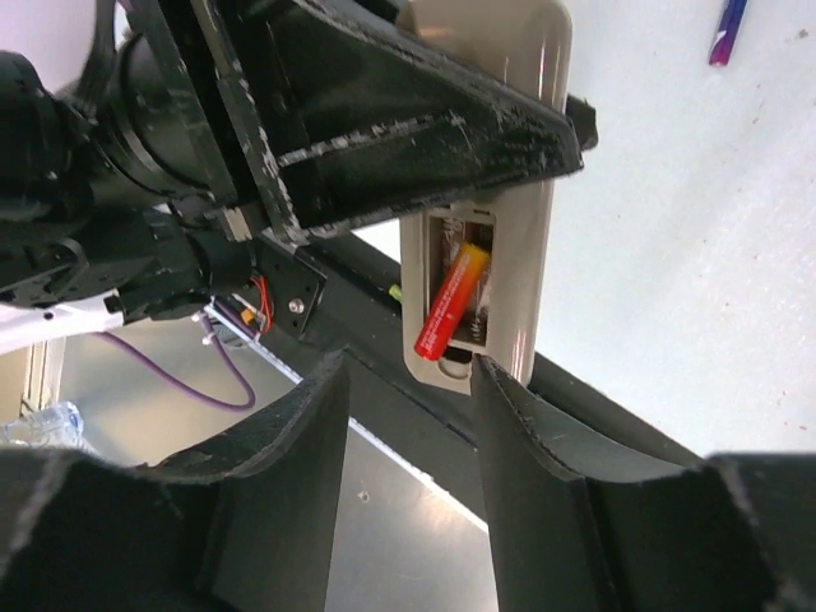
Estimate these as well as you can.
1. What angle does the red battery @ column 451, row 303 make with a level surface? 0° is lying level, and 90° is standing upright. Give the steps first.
Ends: lower column 425, row 359; upper column 477, row 246
Axis, upper to lower (right, down, forward): [-0.37, 0.87, 0.34]
Up: [-0.46, 0.21, -0.86]
Result: 3°.
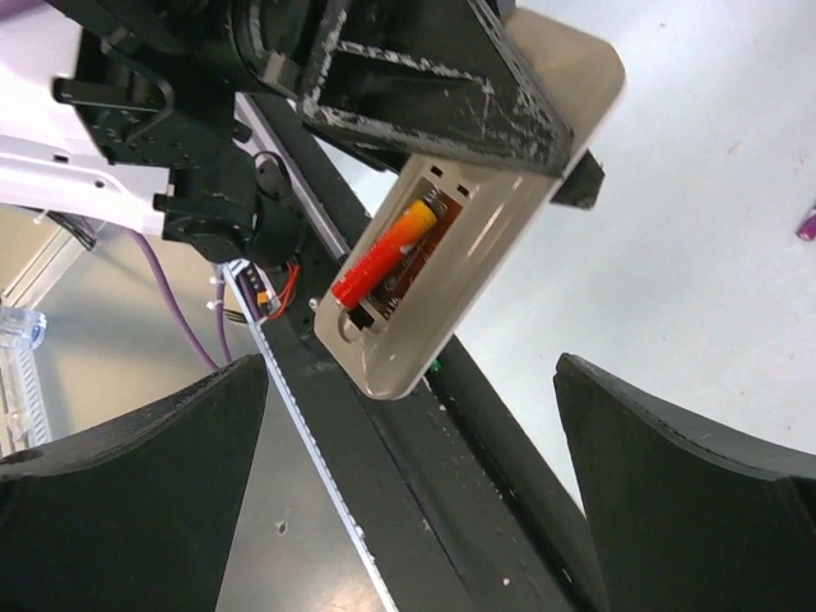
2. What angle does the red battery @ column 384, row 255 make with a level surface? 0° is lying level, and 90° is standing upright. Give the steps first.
Ends: upper column 430, row 207; lower column 339, row 302
Axis, lower to upper (right, down, forward): [0.69, -0.71, -0.14]
Up: [-0.47, -0.21, -0.86]
Result: 3°.
